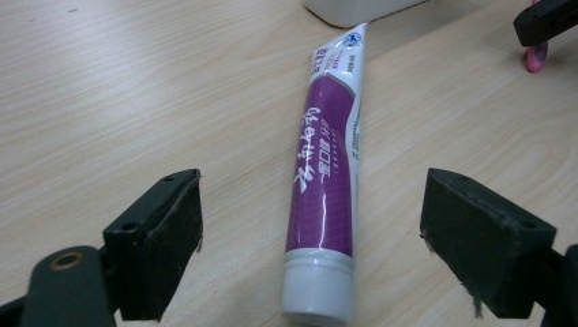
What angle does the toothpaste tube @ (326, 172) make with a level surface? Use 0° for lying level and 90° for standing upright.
0 degrees

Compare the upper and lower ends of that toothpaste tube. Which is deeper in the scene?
upper

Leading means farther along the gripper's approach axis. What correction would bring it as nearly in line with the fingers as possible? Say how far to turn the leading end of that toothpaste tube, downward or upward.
turn it down by 36 degrees

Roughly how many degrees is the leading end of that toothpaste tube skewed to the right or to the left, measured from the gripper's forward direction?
right by 10 degrees

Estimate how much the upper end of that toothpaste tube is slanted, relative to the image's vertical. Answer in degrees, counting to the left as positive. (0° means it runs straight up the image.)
-4

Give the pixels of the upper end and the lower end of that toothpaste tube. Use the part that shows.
(337, 23) and (315, 325)

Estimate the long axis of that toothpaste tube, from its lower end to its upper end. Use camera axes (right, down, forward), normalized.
x=0.13, y=-0.80, z=0.58

